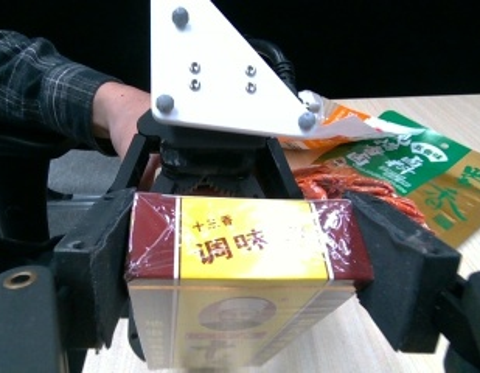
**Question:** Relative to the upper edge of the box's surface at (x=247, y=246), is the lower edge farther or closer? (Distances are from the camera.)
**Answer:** Closer.

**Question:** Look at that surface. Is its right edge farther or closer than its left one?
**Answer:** Farther.

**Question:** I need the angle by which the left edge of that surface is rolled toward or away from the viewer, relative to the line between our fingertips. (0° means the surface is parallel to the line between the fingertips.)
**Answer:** Toward the viewer by 6 degrees.

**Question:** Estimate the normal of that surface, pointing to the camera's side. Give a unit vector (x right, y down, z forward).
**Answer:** x=0.19, y=-0.58, z=-0.79

